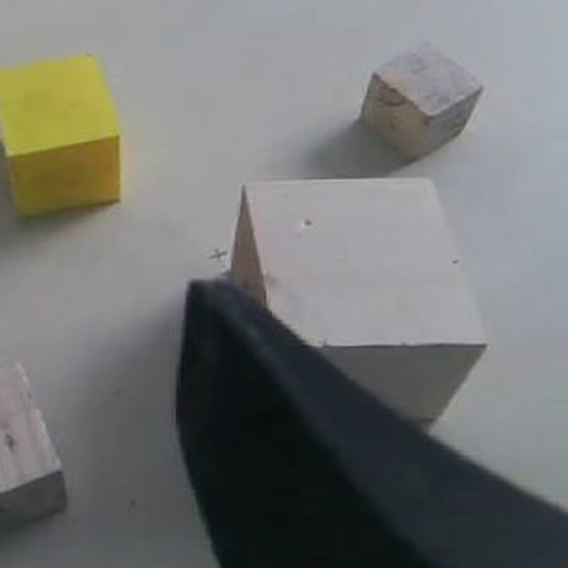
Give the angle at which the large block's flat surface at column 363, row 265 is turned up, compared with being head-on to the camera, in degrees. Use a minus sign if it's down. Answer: 33
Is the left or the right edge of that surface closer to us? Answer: left
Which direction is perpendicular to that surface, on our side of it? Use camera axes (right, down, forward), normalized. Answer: [0.12, -0.51, -0.85]
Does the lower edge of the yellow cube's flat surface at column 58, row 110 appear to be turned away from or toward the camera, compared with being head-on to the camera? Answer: toward
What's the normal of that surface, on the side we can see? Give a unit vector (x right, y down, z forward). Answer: [0.12, -0.47, -0.87]
